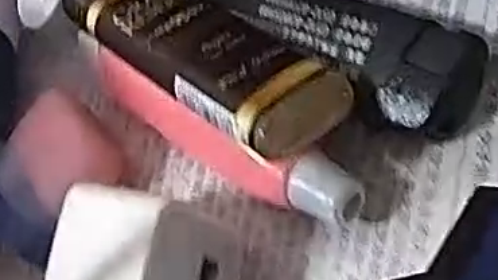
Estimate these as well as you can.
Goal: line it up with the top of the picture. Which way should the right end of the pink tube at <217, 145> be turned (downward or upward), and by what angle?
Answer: Turn it 29 degrees up.
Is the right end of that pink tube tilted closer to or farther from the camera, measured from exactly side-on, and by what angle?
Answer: 46 degrees closer.
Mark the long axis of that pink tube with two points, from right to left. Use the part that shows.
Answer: <357, 218> and <83, 64>
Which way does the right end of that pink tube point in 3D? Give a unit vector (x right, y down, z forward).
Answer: (0.67, 0.32, -0.67)
